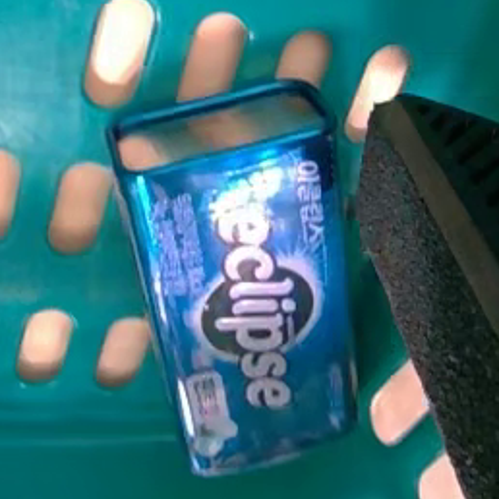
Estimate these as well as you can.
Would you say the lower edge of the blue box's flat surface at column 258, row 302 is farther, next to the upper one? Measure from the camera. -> Yes.
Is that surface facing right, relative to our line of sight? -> Yes.
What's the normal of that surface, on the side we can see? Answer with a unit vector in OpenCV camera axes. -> (0.25, 0.57, -0.78)
